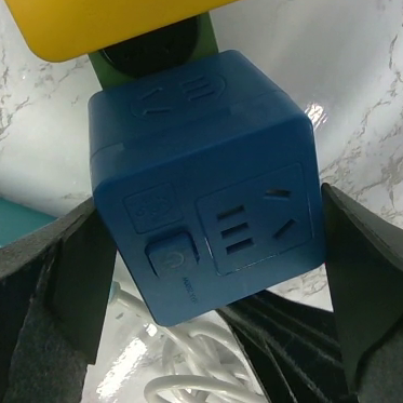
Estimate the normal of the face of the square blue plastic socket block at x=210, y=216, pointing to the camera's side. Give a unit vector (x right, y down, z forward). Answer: [0.21, 0.56, -0.80]
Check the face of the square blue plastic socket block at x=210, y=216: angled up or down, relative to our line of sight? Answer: down
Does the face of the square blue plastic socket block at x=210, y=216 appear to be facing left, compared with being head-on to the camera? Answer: no
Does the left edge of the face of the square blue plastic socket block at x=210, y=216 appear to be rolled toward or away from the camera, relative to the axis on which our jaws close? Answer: toward
